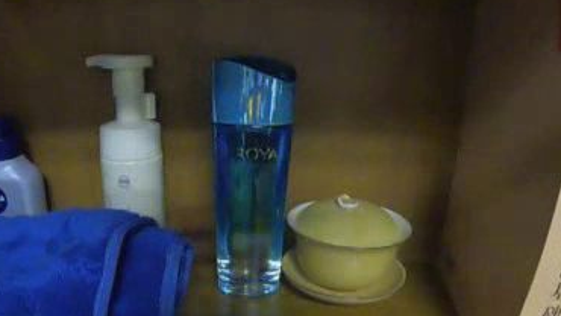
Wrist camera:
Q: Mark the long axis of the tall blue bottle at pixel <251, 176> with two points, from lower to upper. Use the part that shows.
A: <249, 297> and <253, 56>
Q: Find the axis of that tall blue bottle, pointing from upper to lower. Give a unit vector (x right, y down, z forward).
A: x=-0.04, y=0.94, z=0.33
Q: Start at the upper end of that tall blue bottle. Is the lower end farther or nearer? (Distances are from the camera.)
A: Farther.
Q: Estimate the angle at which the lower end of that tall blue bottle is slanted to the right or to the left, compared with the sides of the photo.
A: 1° left.
